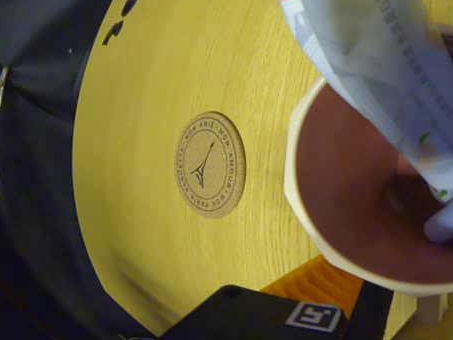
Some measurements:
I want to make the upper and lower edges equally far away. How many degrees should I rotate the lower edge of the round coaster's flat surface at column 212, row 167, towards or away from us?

turn it 1° away from us

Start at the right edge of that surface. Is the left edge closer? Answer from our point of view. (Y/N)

N

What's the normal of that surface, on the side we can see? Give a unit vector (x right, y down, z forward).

[-0.72, 0.00, -0.69]

